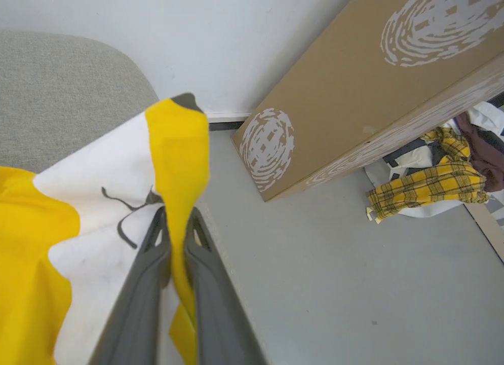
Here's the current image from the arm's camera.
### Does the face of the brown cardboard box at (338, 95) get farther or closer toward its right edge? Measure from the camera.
closer

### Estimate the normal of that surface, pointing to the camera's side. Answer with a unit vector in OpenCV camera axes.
(-0.66, 0.18, -0.73)

